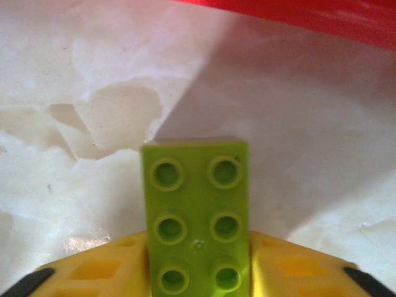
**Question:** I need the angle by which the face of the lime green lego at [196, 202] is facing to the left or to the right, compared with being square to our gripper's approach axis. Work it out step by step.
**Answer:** Normal (right, down, forward): (0.00, 0.13, -0.99)
Fingers: (0.00, -0.43, 0.91)
Result: 0 degrees.

